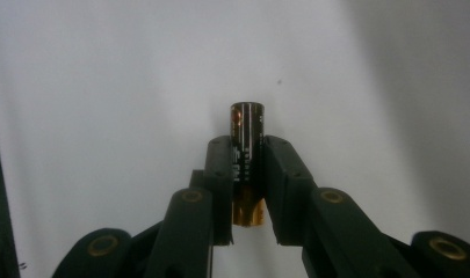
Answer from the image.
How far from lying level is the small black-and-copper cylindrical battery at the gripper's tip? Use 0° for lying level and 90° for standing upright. 4 deg.
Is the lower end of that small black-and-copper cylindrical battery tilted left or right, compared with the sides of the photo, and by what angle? Right by 1 deg.
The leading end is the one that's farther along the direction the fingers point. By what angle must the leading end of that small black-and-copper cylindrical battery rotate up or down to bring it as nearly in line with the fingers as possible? Turn it down by 67 deg.
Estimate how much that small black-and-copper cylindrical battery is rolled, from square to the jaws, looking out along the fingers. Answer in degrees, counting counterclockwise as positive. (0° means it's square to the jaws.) 0
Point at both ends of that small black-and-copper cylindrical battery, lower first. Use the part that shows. (248, 226) and (247, 102)
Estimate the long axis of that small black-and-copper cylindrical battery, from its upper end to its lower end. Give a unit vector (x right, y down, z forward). [0.01, 1.00, -0.08]
